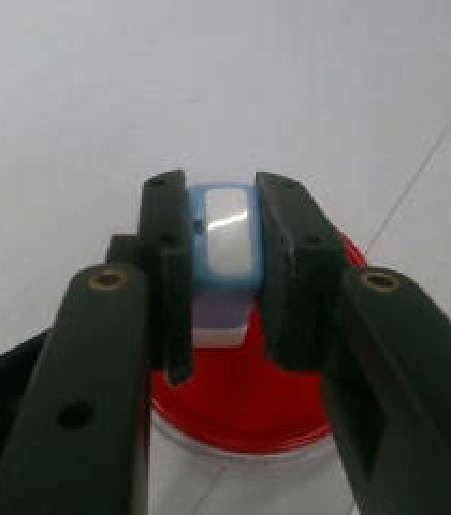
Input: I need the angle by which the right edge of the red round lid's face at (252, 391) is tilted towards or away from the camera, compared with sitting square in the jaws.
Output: 0°
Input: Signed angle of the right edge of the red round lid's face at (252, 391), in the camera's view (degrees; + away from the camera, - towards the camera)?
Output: 7
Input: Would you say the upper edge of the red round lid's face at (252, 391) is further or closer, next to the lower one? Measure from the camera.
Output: Further
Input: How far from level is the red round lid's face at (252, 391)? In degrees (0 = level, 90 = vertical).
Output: 3°
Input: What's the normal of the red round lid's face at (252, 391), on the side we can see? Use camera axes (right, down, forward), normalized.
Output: x=0.07, y=-0.46, z=-0.89
